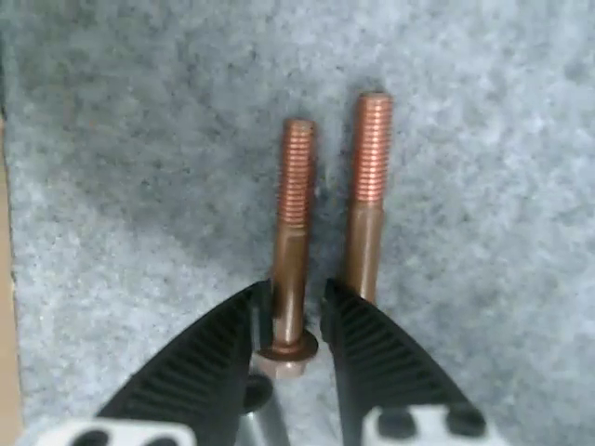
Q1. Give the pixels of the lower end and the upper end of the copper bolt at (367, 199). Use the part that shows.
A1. (358, 301) and (377, 93)

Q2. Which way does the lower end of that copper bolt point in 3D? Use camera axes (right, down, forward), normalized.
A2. (-0.03, 0.94, 0.35)

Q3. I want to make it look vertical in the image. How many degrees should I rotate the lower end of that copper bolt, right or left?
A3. Turn it 5 degrees right.

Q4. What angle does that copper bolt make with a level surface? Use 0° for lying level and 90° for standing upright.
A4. 1 degree.

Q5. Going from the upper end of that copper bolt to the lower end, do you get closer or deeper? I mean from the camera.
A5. Deeper.

